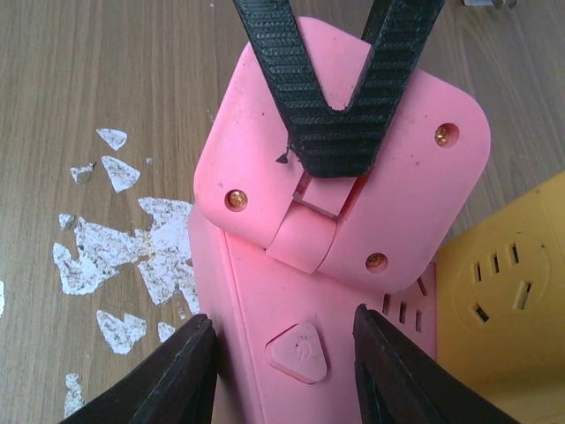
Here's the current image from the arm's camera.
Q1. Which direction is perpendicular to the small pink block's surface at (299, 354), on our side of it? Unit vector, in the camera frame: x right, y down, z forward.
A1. (0.35, -0.46, -0.82)

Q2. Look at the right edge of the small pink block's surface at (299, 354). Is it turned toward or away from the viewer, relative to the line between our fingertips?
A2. Away

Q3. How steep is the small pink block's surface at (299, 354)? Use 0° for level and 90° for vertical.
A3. 12 degrees

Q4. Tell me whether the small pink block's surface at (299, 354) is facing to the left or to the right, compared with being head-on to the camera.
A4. Right

